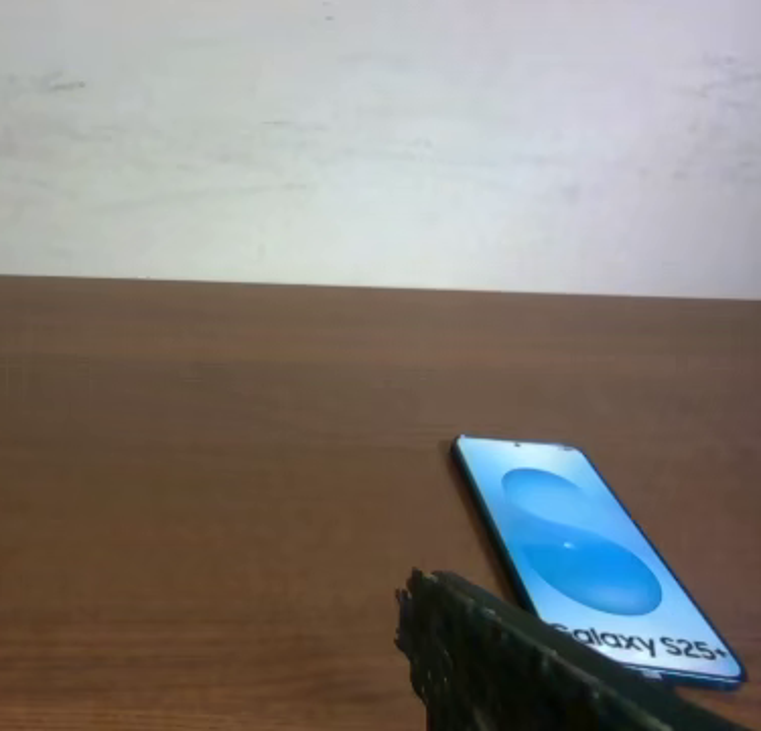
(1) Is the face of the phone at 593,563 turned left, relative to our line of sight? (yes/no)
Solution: no
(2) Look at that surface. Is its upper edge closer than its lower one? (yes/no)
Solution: no
